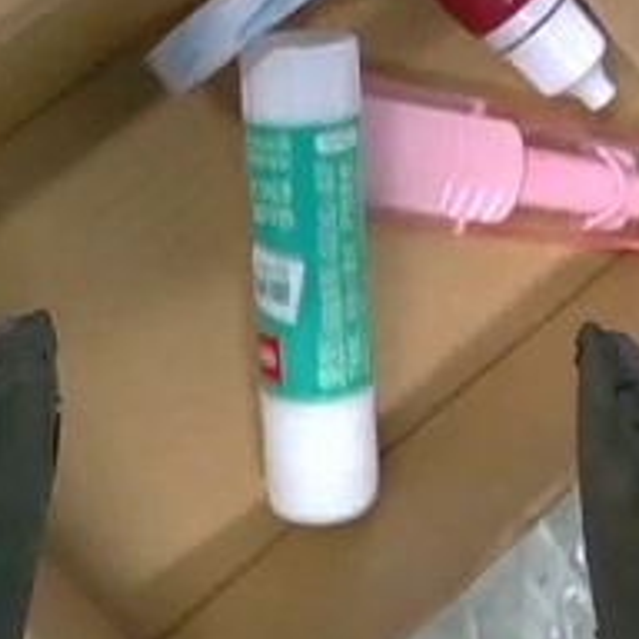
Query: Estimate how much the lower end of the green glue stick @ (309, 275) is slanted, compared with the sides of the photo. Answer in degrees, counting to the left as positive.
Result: -3
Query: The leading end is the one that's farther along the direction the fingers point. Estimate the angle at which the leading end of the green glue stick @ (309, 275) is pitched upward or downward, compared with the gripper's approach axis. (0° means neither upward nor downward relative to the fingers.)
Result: 52 degrees upward.
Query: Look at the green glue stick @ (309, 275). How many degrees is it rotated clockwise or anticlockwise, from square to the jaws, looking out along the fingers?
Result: 4 degrees anticlockwise.
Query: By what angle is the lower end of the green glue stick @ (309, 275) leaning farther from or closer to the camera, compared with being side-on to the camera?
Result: 17 degrees farther from the camera.
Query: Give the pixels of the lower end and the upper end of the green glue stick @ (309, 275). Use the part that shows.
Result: (322, 525) and (297, 31)
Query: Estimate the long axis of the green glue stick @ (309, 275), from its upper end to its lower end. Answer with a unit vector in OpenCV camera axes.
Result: [0.05, 0.95, 0.31]
